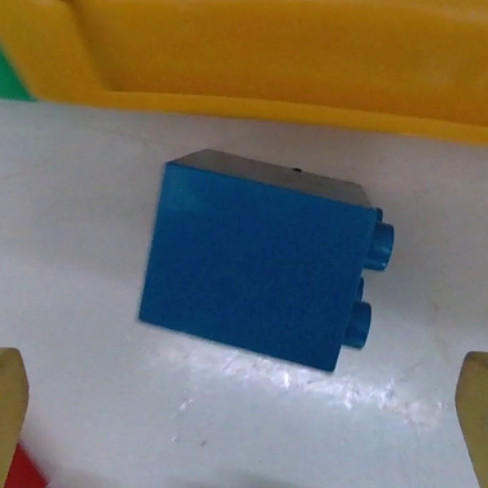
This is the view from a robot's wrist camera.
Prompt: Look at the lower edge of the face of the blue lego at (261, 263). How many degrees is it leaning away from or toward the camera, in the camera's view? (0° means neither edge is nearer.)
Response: 16° away.

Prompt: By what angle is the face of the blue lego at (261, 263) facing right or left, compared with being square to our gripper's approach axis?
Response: 8° left.

